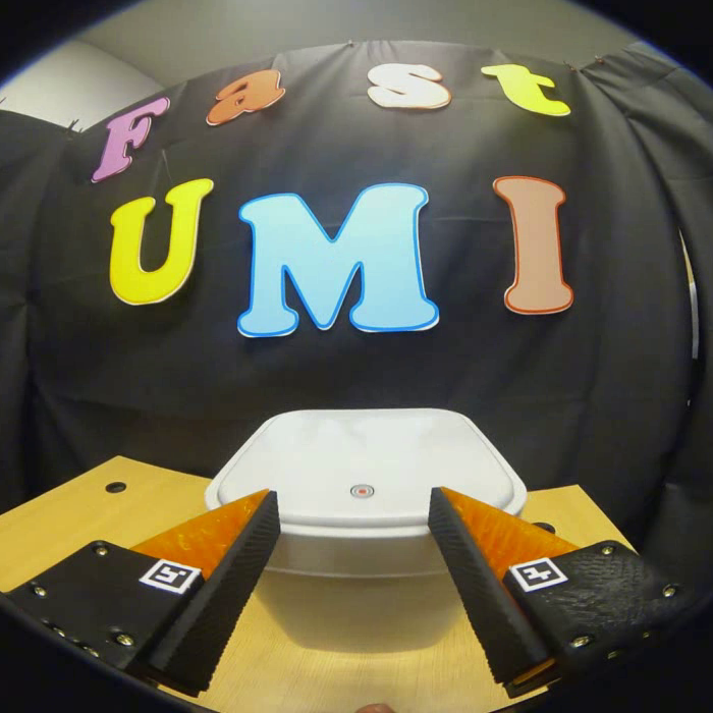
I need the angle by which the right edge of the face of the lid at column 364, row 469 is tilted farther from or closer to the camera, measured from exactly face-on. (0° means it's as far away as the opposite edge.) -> 1° closer to the camera
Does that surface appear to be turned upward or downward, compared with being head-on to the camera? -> Upward
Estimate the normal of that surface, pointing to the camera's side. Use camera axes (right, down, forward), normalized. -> x=-0.02, y=-0.99, z=-0.16
